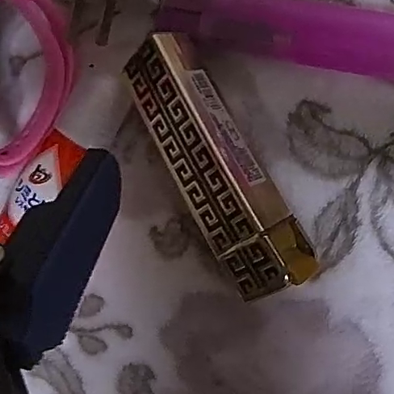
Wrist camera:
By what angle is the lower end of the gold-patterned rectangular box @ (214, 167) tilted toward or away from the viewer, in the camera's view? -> 10 deg toward the viewer
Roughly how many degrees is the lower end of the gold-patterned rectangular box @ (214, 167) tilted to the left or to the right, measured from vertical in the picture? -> 31 deg to the right
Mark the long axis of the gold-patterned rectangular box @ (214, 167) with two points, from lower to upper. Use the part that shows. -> (291, 291) and (143, 39)
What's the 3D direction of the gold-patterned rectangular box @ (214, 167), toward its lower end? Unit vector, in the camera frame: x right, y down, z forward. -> [0.49, 0.86, -0.13]
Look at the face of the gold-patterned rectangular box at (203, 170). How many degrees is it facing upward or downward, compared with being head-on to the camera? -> 13 deg downward
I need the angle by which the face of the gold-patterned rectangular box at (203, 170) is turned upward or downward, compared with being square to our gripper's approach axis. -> 19 deg upward
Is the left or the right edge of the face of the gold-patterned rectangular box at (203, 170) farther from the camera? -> The left edge
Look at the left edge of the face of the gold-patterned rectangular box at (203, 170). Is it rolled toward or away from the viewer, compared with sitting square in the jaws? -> Away from the viewer
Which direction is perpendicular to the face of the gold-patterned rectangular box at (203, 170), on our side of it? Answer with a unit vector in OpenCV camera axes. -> [-0.64, 0.21, -0.74]
